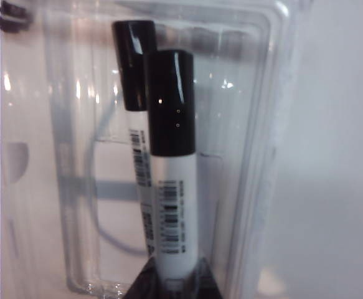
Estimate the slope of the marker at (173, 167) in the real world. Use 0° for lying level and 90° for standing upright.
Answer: 17°
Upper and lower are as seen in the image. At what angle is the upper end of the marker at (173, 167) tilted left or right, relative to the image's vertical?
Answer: 2° left
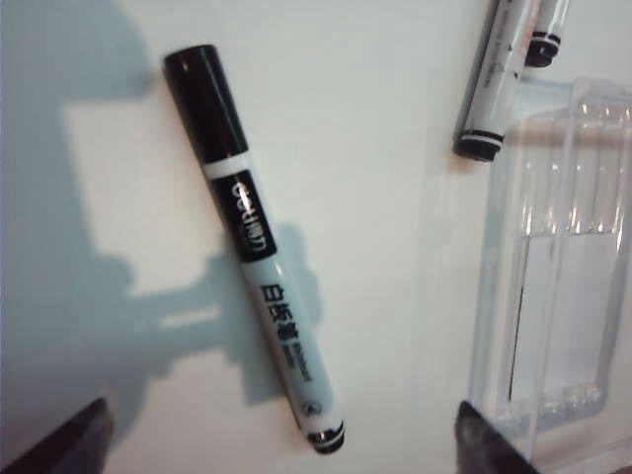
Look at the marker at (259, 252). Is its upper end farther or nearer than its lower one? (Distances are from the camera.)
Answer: Nearer
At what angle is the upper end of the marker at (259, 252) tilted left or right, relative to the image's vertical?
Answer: 20° left
